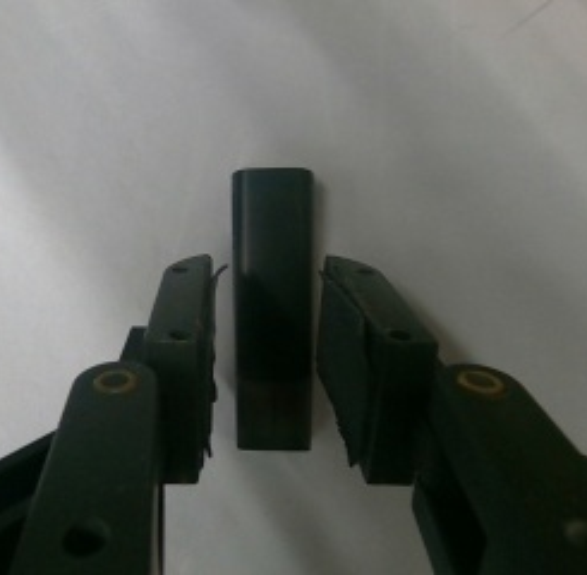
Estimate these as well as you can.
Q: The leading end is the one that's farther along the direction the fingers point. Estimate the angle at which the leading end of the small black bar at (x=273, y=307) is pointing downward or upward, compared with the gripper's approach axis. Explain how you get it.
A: Ends: upper (x=272, y=168); lower (x=273, y=449)
Axis, lower to upper (right, down, forward): [-0.01, -1.00, 0.06]
Fingers: [-0.13, -0.31, 0.94]
Result: 69 degrees upward
